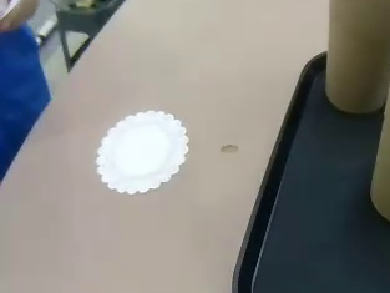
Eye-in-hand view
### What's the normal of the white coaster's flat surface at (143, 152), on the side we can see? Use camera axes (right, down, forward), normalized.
[-0.16, -0.61, -0.78]

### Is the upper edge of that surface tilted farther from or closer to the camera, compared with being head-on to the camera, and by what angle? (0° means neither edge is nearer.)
38° farther.

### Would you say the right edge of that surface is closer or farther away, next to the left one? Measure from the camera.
Closer.

